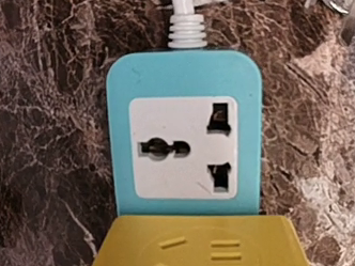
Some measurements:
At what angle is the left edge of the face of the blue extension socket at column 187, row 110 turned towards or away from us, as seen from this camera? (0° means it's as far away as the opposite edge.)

Away from us by 6°.

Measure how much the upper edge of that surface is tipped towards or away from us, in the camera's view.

Towards us by 11°.

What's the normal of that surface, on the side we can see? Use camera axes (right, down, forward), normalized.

x=-0.14, y=0.24, z=-0.96

